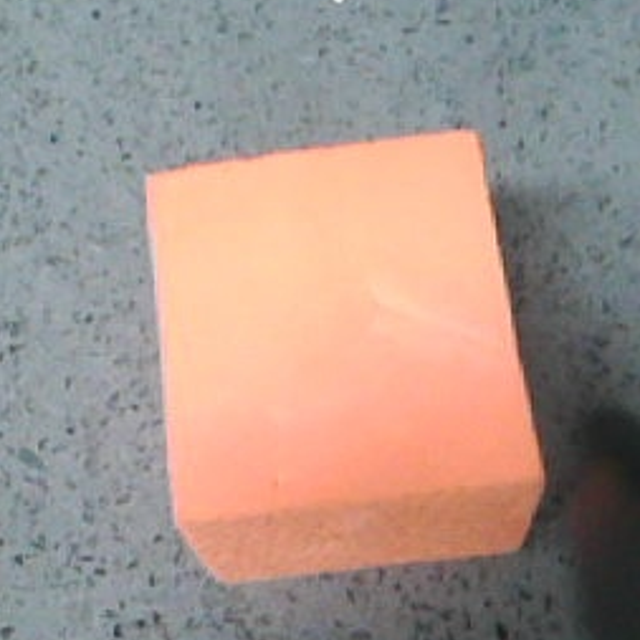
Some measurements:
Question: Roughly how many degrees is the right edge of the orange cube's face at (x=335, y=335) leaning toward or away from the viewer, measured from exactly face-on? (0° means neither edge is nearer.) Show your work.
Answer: Normal (right, down, forward): [-0.04, -0.35, -0.94]
Result: 2° toward

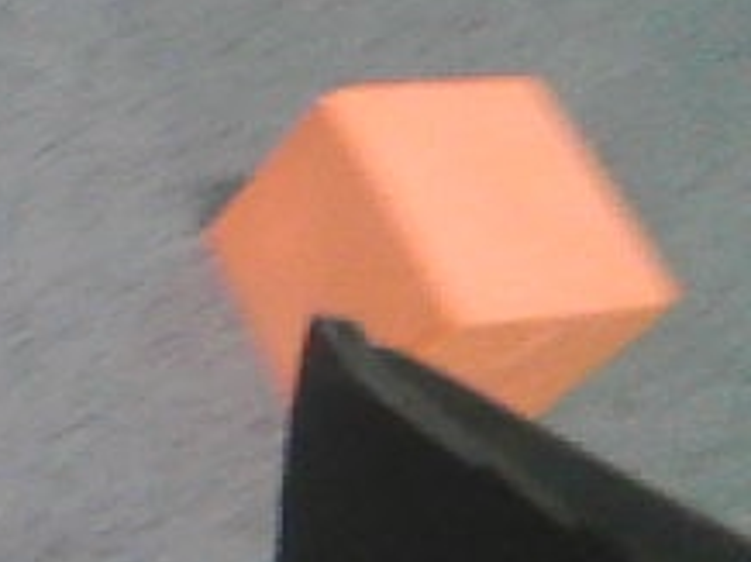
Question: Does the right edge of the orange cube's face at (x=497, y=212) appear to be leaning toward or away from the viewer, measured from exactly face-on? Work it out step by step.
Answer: Normal (right, down, forward): [0.50, -0.53, -0.68]
Result: away

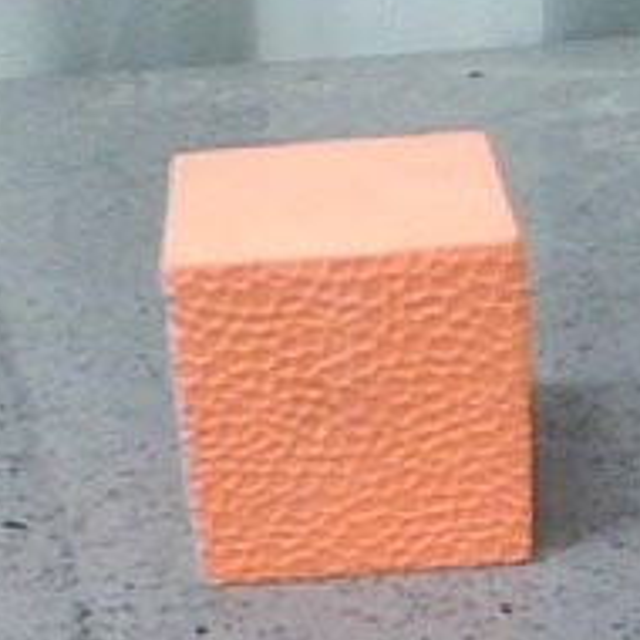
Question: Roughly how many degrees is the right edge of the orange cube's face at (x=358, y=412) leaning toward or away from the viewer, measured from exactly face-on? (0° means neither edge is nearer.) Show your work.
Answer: Normal (right, down, forward): [0.04, 0.36, -0.93]
Result: 4° away

